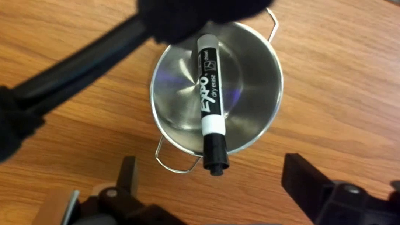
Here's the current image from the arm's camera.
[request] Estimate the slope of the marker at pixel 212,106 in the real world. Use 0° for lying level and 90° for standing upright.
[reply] 34°
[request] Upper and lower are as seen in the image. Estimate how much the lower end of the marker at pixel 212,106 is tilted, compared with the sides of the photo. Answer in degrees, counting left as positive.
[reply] -3
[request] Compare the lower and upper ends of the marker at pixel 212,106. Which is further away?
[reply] the upper end
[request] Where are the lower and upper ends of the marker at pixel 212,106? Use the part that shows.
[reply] 215,175 and 208,34
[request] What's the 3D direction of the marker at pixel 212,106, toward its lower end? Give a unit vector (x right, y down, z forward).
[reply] (0.03, 0.90, -0.43)
